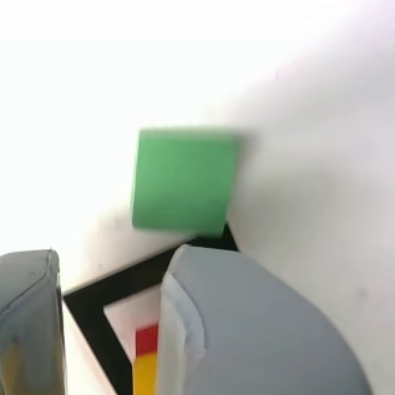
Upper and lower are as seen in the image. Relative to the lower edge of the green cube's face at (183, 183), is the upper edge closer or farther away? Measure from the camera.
Closer
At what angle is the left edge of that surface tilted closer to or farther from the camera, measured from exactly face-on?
6 degrees closer to the camera
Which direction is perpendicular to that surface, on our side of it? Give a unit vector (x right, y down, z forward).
(0.13, 0.19, -0.97)
